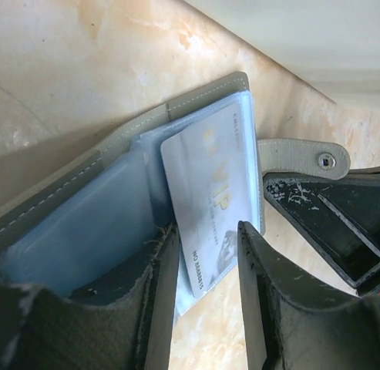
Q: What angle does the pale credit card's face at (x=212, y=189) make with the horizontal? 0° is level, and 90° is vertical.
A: 2°.
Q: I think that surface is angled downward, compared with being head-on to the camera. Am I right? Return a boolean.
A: True
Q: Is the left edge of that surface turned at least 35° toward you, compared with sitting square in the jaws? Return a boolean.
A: True
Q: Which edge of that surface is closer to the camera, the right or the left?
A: The left edge.
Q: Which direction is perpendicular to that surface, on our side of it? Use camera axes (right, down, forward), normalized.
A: x=0.74, y=0.23, z=-0.64
